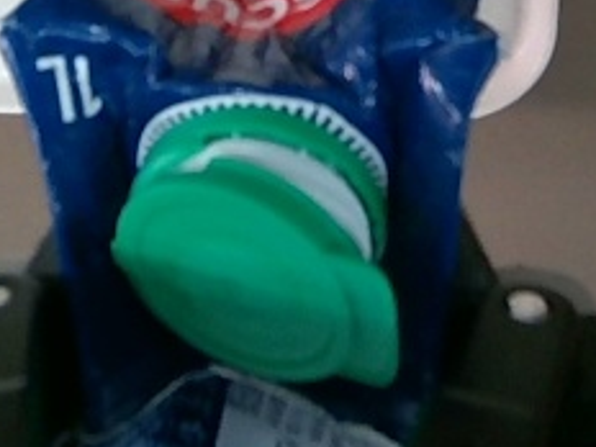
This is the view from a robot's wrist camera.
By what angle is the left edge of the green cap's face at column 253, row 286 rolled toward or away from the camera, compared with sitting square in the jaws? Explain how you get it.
Normal (right, down, forward): x=-0.23, y=0.61, z=-0.76
Line between the fingertips: x=1.00, y=-0.01, z=-0.04
Result: 12 deg away
